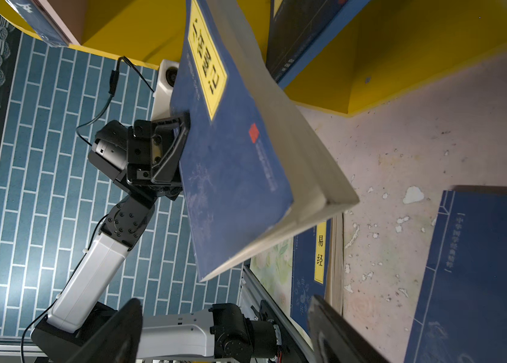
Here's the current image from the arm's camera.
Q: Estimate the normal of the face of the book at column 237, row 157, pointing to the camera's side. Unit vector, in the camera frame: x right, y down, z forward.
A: [-0.84, 0.00, -0.55]
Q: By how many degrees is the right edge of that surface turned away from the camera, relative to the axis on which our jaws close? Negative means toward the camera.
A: -66
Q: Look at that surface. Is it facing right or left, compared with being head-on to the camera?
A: left
